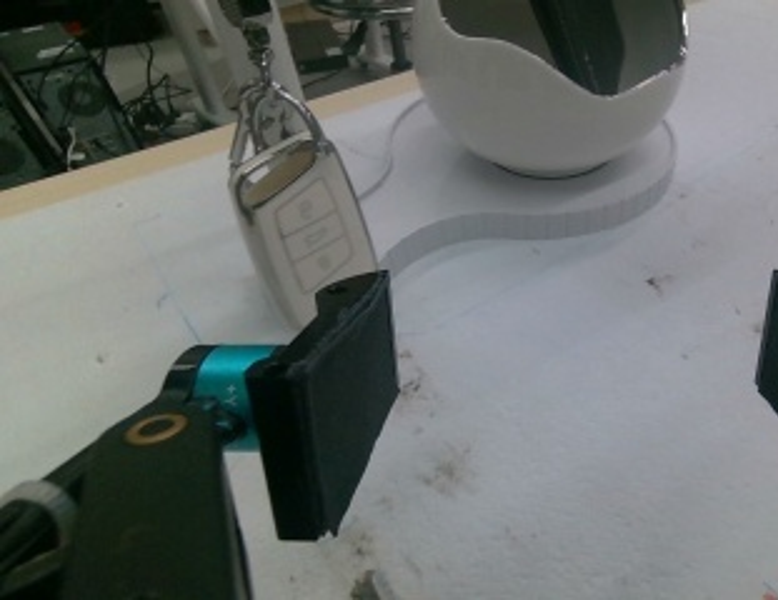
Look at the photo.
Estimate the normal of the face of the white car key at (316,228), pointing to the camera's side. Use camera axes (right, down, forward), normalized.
[0.58, 0.27, -0.77]
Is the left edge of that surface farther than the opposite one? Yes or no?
no
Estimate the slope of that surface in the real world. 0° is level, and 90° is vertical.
76 deg
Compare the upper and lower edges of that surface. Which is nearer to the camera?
upper
